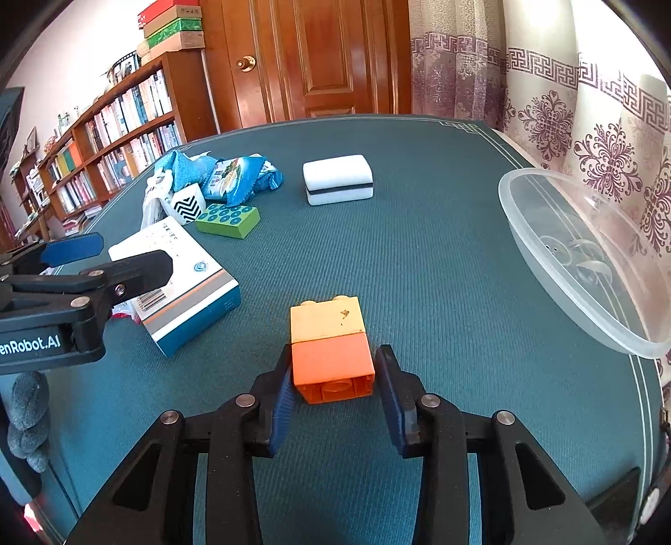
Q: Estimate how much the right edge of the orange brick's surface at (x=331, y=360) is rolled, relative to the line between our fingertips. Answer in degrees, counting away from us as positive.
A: -4
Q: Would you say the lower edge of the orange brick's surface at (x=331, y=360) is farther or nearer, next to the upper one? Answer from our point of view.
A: Nearer.
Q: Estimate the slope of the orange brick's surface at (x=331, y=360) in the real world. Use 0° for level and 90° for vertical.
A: 3°.
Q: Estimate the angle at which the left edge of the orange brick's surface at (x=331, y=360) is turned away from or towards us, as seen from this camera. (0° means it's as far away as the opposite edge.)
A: 5° away.
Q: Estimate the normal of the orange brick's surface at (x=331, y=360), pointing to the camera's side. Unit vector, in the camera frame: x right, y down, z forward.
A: (-0.07, -0.65, -0.76)
